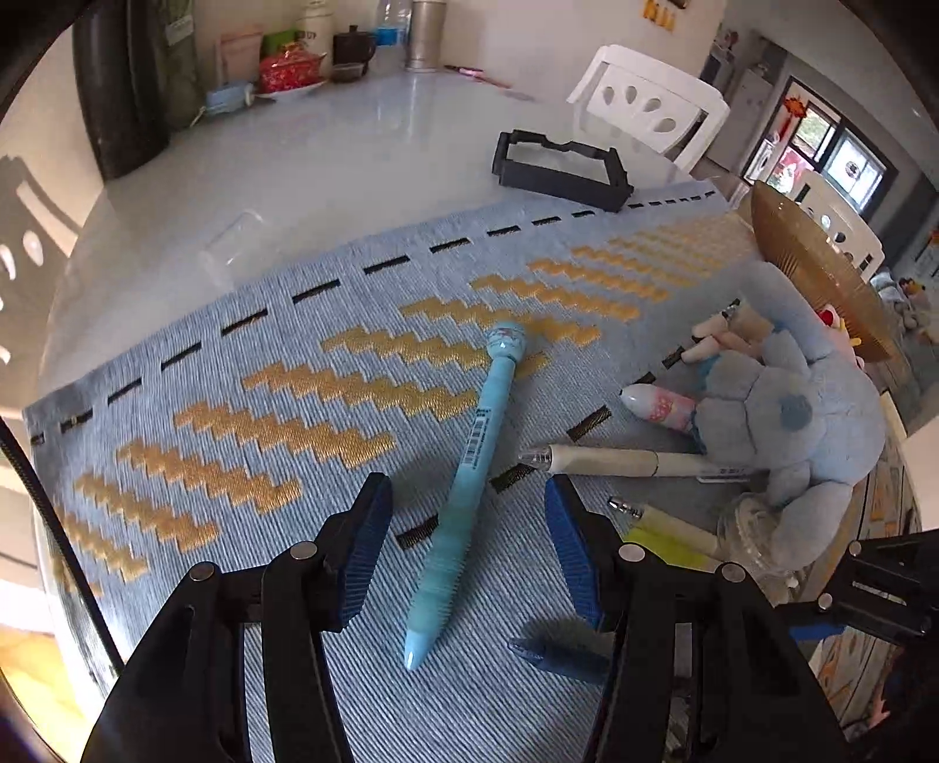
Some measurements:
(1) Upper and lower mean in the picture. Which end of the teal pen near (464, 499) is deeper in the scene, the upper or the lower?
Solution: The upper end
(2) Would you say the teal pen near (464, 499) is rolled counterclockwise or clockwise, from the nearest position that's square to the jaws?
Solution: Clockwise
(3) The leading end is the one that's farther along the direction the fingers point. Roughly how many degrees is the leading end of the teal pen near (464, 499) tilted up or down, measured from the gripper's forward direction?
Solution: Up by 45°
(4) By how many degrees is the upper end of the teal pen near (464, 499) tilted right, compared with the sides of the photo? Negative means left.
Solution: 17
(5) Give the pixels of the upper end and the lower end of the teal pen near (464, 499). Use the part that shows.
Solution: (514, 323) and (410, 670)
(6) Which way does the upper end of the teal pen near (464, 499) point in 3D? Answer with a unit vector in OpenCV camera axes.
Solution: (0.27, -0.82, 0.51)
